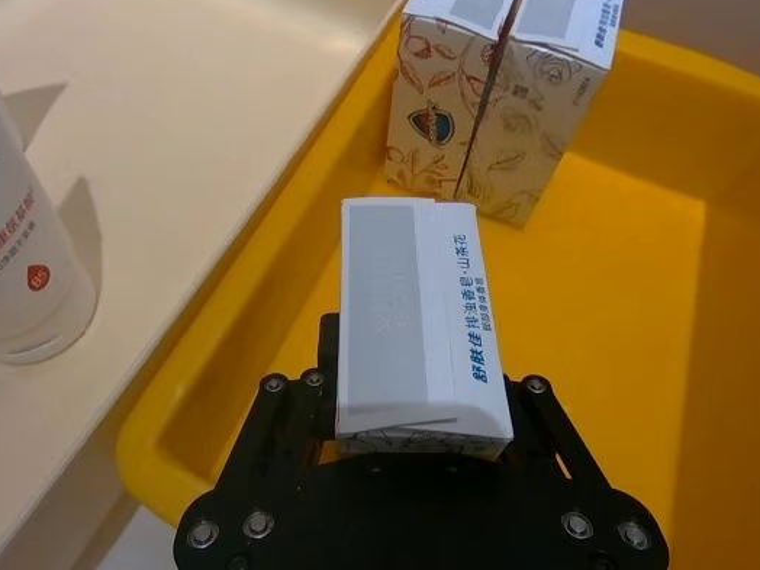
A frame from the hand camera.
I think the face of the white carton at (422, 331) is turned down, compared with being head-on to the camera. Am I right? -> no
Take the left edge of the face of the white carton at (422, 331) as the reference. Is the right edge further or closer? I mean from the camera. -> further
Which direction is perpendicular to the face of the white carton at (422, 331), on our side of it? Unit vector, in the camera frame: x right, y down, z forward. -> (0.07, -0.56, -0.82)
